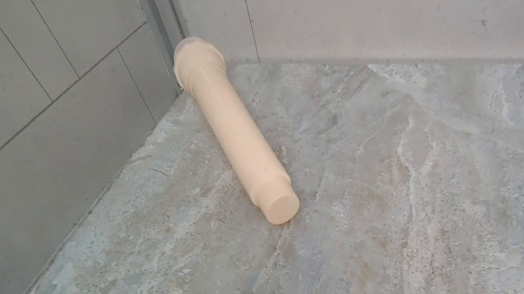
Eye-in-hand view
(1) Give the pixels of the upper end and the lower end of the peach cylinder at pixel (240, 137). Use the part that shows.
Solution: (185, 38) and (286, 222)
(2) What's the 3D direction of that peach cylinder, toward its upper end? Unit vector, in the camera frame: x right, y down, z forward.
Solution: (-0.35, -0.57, 0.75)
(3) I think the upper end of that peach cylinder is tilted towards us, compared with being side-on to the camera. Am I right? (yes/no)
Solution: no
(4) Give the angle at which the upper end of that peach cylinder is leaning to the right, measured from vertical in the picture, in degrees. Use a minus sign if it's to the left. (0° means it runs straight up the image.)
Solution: -29
